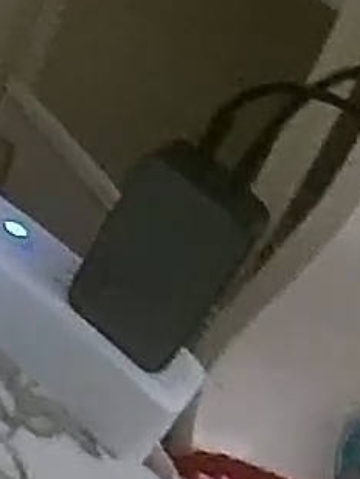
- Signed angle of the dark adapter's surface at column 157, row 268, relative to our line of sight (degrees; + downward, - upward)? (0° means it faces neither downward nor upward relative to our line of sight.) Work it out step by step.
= Normal (right, down, forward): x=-0.24, y=0.27, z=-0.93
Result: 18
